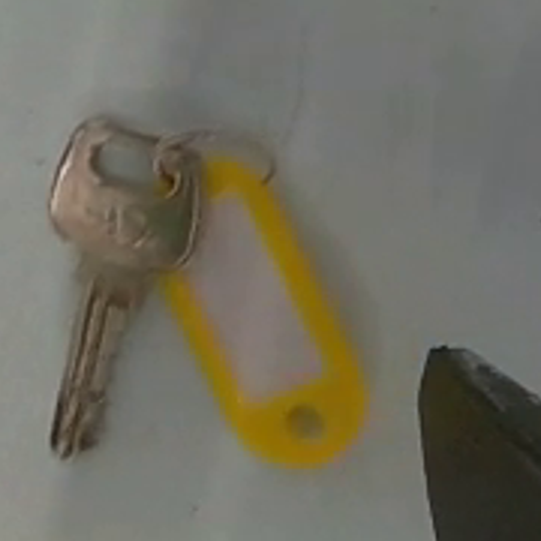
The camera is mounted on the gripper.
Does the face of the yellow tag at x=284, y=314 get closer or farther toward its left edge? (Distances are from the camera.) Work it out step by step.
Normal (right, down, forward): [-0.19, 0.08, -0.98]
Result: farther
